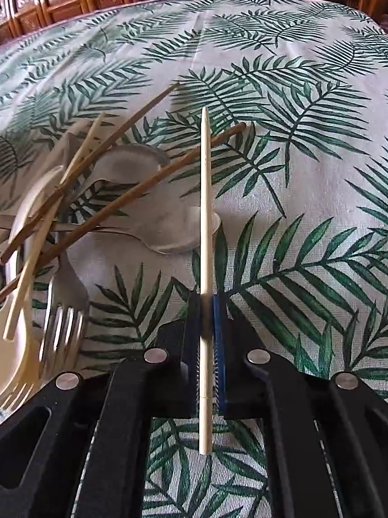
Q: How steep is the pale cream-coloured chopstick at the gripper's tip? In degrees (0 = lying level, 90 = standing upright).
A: 0 degrees.
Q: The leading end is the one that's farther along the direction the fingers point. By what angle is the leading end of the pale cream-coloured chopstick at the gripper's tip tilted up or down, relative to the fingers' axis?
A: Up by 45 degrees.
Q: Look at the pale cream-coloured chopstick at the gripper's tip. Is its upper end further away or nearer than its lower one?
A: Further away.
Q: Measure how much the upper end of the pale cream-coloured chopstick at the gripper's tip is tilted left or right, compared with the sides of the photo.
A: 0 degrees.
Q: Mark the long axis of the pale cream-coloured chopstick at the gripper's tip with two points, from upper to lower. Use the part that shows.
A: [205, 107] and [207, 454]
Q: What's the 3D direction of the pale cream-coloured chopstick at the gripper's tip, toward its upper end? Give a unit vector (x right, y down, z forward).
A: [0.02, -0.91, 0.42]
